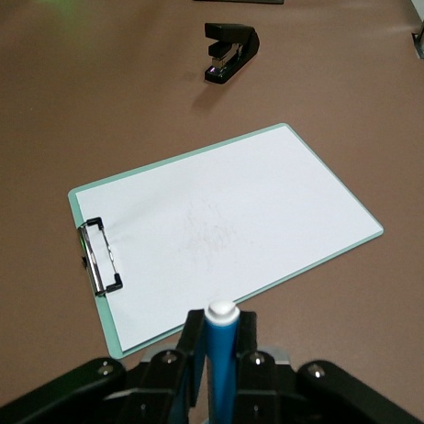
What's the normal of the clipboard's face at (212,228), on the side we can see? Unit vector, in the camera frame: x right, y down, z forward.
(-0.04, -0.63, -0.78)
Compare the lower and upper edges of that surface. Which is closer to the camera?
Lower.
